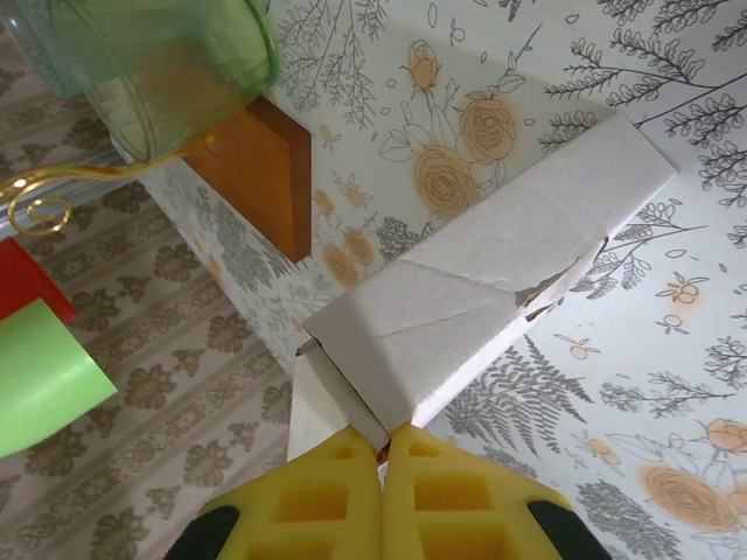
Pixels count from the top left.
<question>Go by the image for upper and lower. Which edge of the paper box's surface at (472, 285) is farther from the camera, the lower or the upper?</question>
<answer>The upper edge.</answer>
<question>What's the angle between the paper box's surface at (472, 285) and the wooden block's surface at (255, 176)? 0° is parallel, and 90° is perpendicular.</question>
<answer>85 degrees.</answer>
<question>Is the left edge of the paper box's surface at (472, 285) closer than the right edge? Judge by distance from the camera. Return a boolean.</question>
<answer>True</answer>
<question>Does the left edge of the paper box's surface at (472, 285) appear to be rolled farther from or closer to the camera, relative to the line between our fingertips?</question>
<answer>Closer to the camera.</answer>
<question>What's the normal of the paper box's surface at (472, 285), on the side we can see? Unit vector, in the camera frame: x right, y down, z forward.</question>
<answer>x=0.14, y=-0.44, z=-0.88</answer>
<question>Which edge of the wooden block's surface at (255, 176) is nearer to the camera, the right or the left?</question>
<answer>The right edge.</answer>
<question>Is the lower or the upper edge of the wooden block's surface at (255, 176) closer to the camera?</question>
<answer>The upper edge.</answer>
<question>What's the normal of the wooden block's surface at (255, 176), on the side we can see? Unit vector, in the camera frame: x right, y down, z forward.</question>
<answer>x=-0.69, y=0.54, z=-0.48</answer>
